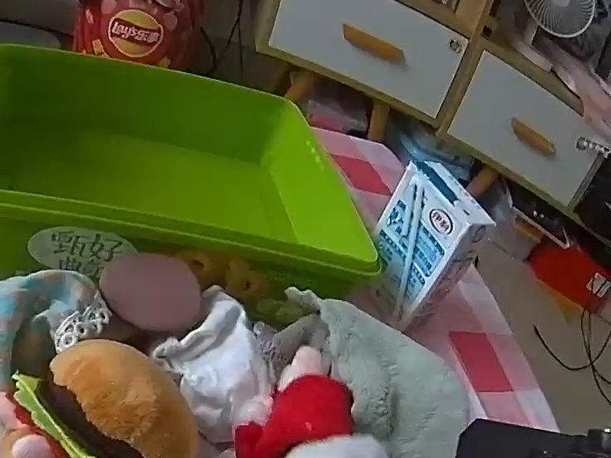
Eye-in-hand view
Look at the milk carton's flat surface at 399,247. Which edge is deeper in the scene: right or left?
The left edge

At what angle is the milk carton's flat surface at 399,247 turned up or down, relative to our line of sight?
5 deg down

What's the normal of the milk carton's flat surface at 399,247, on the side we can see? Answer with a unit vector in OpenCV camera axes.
[-0.69, 0.06, -0.72]

